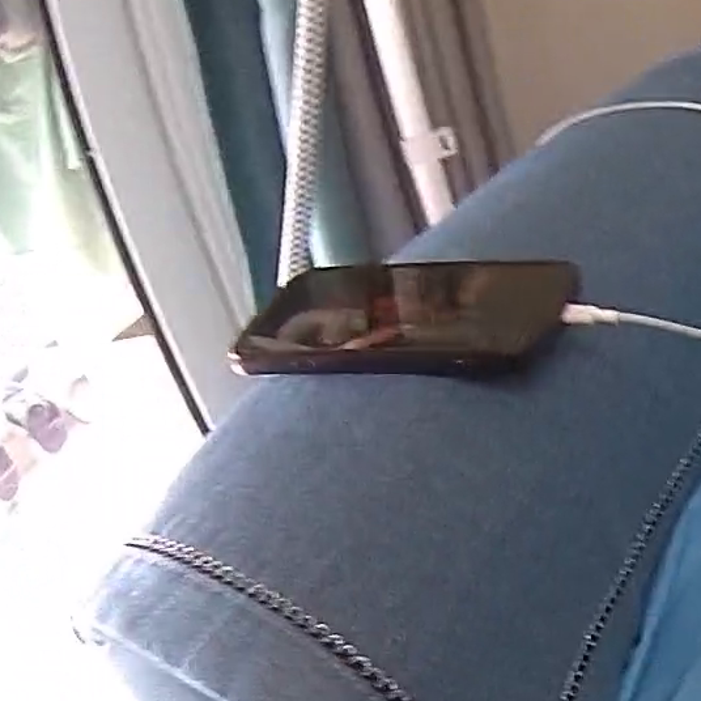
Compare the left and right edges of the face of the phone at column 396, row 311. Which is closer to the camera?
the right edge
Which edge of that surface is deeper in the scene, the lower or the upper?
the upper edge
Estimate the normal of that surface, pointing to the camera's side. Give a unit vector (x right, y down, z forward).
x=-0.29, y=-0.81, z=-0.51
